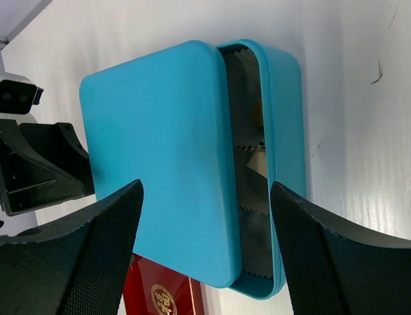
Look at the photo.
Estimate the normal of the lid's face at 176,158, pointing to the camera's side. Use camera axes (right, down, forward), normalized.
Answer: [-0.62, 0.17, -0.77]
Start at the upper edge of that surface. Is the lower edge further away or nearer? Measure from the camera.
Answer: further away
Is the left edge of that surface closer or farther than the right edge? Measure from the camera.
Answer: farther
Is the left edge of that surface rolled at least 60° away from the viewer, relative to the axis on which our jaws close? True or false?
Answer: false
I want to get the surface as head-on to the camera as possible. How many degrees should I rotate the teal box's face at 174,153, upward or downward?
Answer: turn it 13° up
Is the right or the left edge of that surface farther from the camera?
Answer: left
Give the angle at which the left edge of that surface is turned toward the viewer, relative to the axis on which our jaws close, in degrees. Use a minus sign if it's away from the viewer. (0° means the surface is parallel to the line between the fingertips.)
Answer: -37
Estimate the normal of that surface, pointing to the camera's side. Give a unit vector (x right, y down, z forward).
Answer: [-0.62, 0.17, -0.77]
